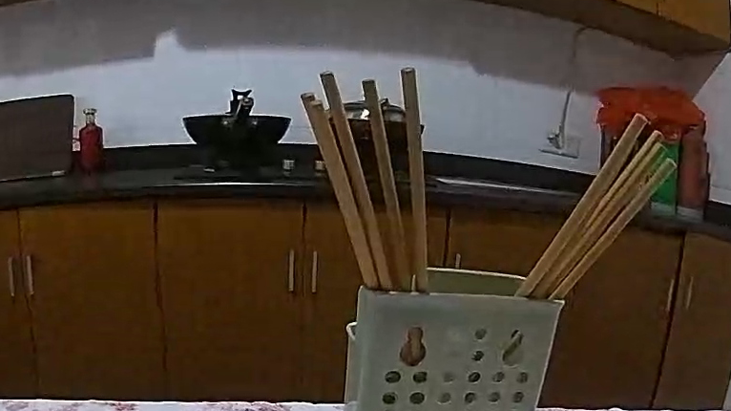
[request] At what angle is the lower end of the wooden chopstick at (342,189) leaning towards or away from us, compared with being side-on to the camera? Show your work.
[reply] Ends: lower (372,288); upper (309,91)
Axis, upper to lower (right, down, forward): [0.25, 0.88, 0.41]
Result: 23° away.
